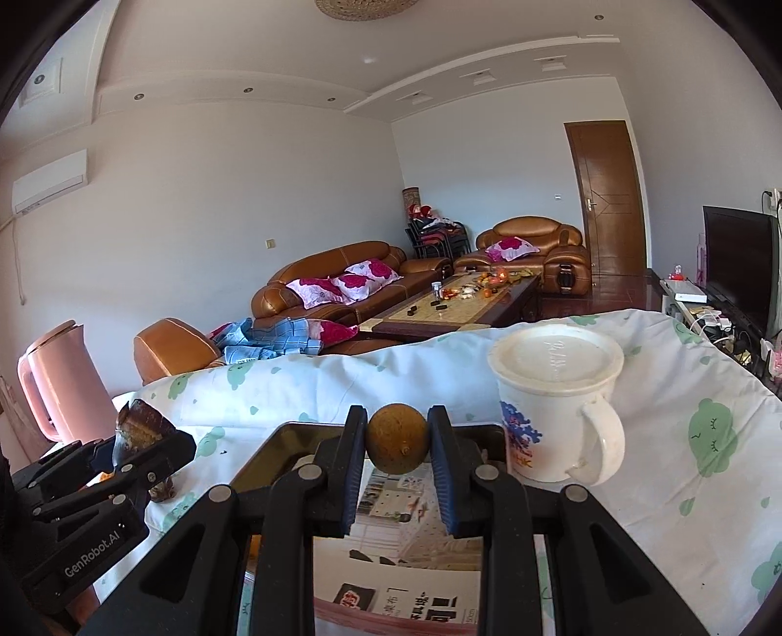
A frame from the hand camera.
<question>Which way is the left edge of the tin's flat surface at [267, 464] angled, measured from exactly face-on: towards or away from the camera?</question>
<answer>towards</answer>
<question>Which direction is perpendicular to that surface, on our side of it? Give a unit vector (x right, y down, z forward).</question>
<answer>[0.95, -0.06, -0.29]</answer>
